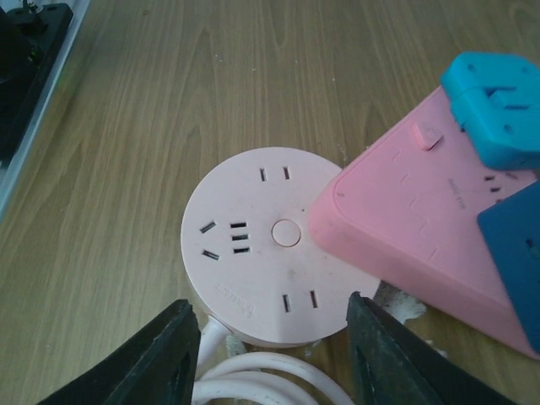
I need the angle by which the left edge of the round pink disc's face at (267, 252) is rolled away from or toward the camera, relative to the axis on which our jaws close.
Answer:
toward by 7 degrees
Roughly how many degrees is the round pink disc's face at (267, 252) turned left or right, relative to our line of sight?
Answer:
right by 7 degrees
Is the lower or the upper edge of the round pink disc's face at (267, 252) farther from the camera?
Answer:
upper
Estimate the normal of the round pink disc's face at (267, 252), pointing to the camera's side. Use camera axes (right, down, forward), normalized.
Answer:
(0.11, -0.43, -0.89)
